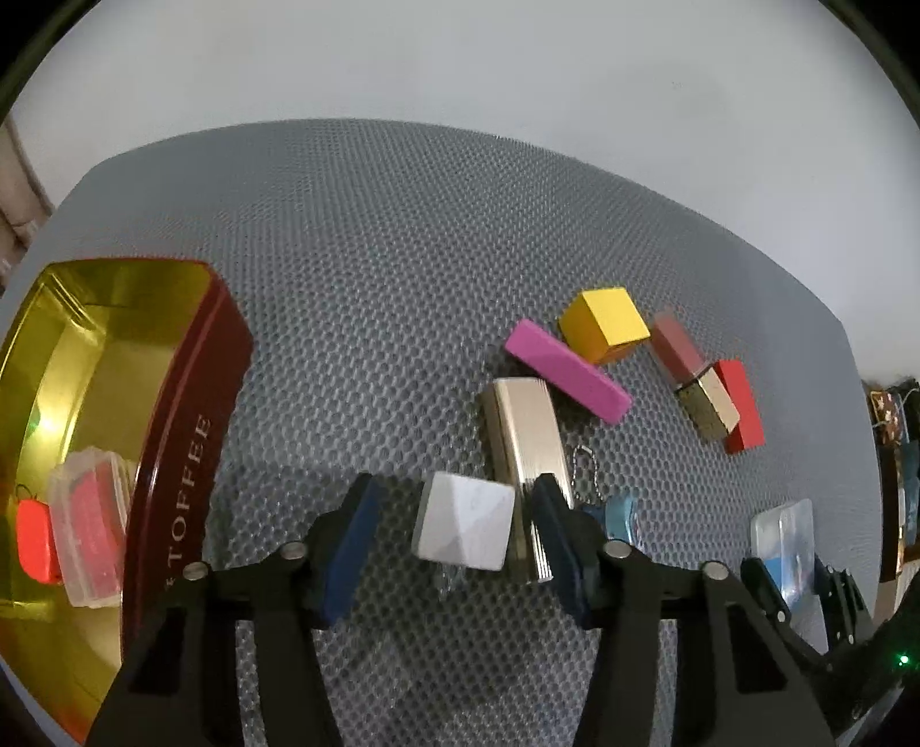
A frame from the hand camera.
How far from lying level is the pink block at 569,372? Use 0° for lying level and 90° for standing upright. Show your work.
Ends: right 622,416; left 514,328
Axis, left to right (right, down, forward): x=0.78, y=0.61, z=-0.13
Up: x=0.16, y=-0.40, z=-0.90
Result: 0 deg

